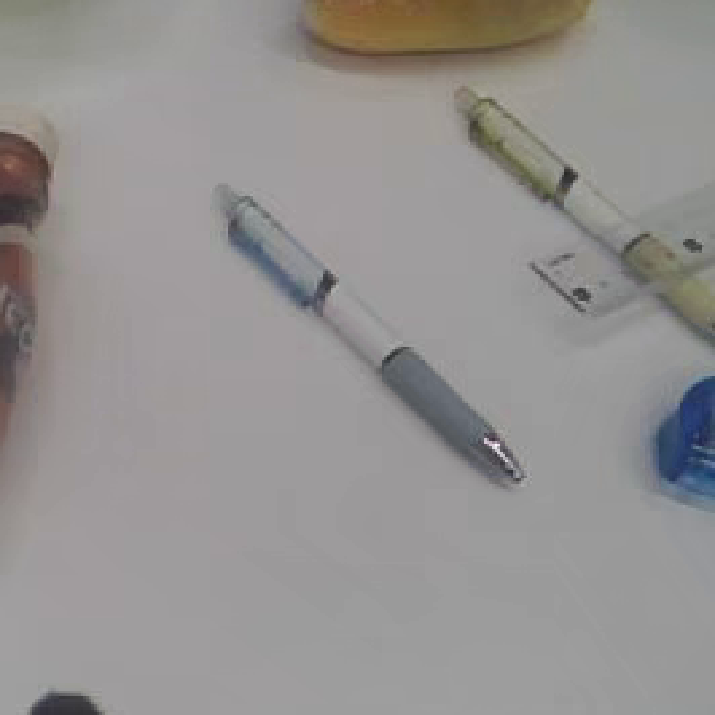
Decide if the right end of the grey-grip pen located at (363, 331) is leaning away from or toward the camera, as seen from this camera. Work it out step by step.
Ends: right (521, 481); left (215, 190)
Axis, left to right (right, down, forward): [0.64, 0.67, -0.38]
Result: toward the camera
